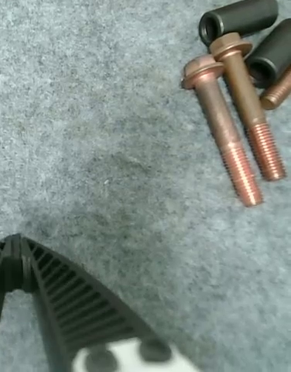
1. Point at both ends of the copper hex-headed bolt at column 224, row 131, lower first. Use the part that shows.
column 254, row 205 and column 195, row 58
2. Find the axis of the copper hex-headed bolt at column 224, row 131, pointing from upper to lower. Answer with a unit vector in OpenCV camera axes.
x=0.30, y=0.94, z=-0.14
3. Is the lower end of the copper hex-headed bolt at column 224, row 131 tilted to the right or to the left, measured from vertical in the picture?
To the right
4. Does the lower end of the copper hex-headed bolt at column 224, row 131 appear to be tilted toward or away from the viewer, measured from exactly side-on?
Toward the viewer
